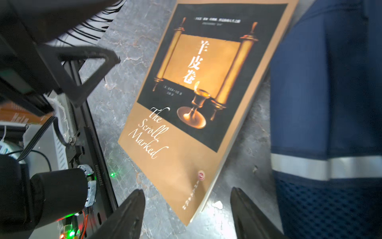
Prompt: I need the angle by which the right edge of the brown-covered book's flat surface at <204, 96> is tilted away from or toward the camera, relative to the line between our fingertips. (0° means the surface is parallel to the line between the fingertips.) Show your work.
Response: Normal (right, down, forward): x=-0.46, y=-0.20, z=-0.87
Line between the fingertips: x=1.00, y=0.00, z=0.04
Result: Toward by 29 deg.

